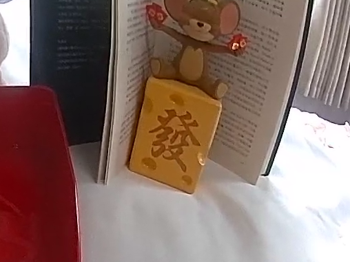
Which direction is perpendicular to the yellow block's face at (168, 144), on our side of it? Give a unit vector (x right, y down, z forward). x=-0.11, y=0.31, z=-0.94
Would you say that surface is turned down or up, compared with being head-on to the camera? down
